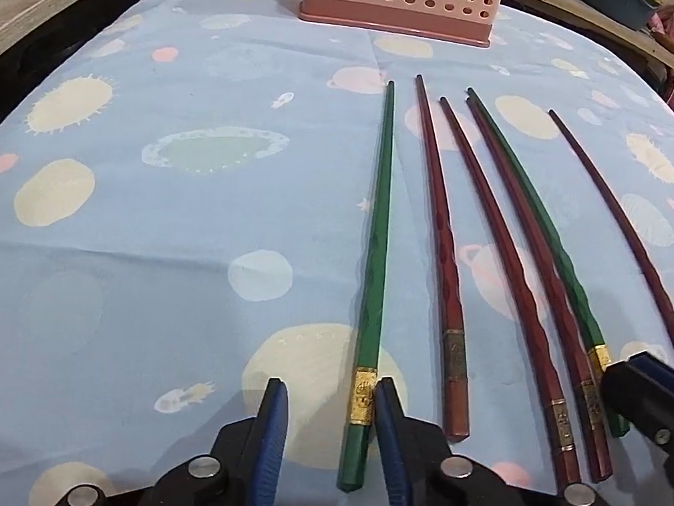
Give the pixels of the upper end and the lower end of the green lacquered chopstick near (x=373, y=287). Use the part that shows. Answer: (x=390, y=81) and (x=349, y=492)
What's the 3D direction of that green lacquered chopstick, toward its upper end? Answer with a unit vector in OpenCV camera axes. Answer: [0.13, -0.76, 0.63]
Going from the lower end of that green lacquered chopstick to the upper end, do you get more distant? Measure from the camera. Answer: Yes.
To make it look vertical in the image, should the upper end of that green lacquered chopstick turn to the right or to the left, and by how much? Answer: Turn it to the left by 6 degrees.
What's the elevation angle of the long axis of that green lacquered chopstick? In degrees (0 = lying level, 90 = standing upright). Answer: 0 degrees.
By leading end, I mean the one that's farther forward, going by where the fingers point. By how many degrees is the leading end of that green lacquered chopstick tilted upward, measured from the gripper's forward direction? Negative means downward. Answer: 39
